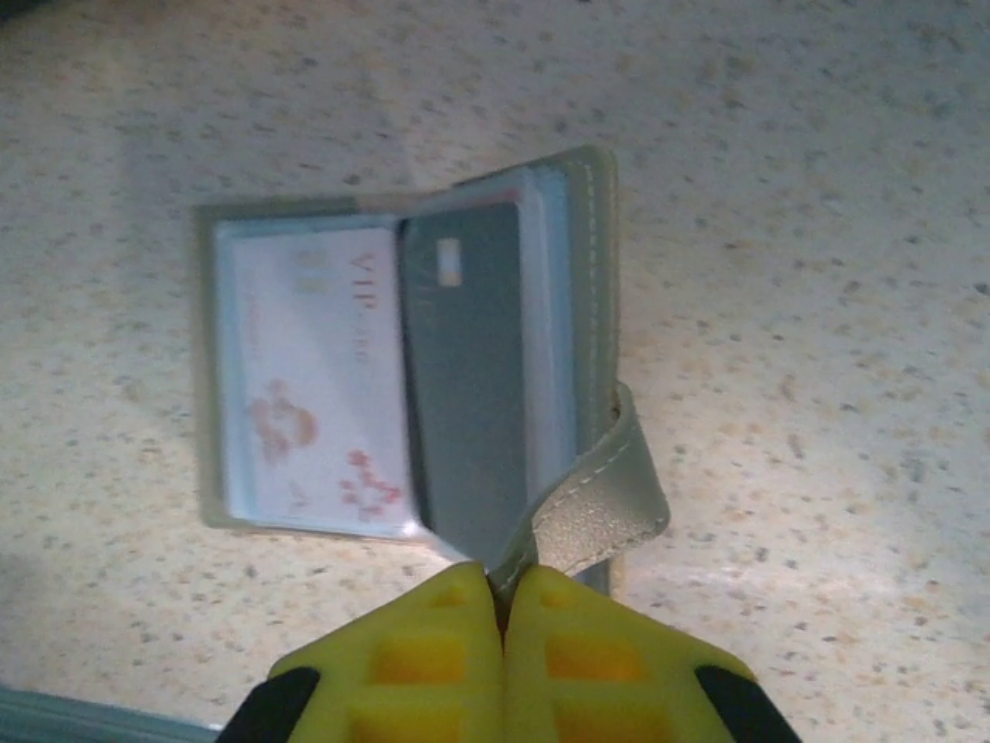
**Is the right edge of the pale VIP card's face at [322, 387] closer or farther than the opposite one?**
closer

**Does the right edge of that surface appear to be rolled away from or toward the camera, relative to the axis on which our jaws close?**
toward the camera

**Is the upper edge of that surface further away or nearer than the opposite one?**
nearer

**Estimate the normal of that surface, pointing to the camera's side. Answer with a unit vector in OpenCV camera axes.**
(-0.32, 0.13, -0.94)

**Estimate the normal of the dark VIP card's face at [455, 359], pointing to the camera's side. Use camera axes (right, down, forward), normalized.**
(-0.70, 0.14, -0.70)

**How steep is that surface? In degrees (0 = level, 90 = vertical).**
26 degrees

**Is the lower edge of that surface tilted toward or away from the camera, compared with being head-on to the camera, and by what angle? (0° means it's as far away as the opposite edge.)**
11 degrees away from the camera

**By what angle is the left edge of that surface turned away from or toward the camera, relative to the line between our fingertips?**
43 degrees away from the camera

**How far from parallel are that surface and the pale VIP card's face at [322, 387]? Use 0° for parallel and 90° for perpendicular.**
26 degrees

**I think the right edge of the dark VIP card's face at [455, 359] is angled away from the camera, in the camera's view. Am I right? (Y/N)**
N

